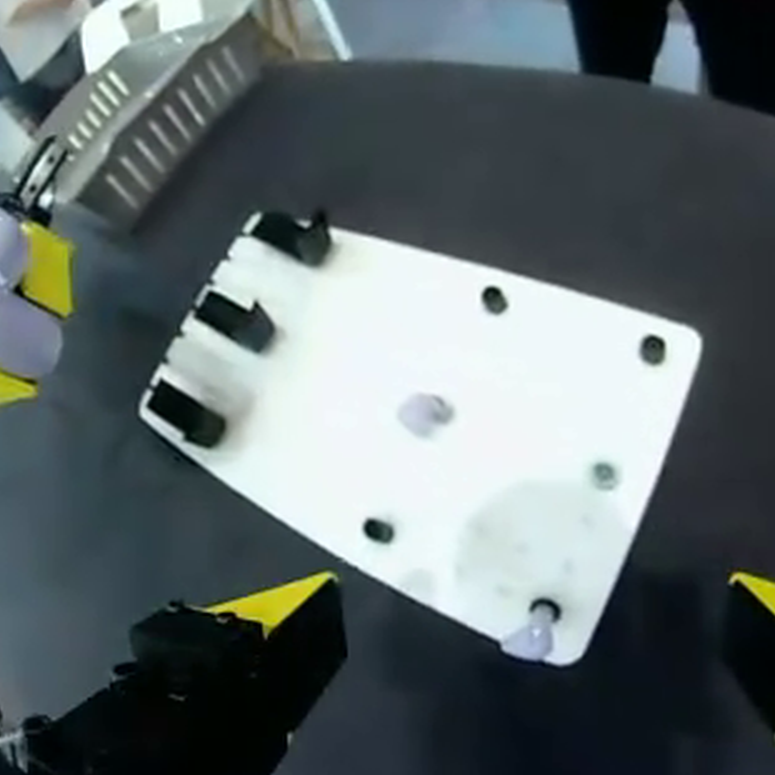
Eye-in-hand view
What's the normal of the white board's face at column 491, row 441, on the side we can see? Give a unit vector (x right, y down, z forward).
[-0.41, -0.37, -0.83]
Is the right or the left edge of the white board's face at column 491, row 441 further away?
left
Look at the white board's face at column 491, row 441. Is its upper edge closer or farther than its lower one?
farther
